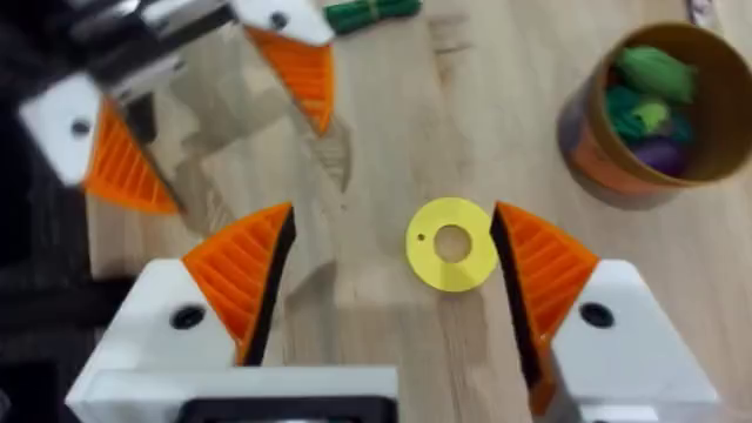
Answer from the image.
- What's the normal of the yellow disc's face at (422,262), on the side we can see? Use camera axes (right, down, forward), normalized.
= (0.02, -0.18, -0.98)
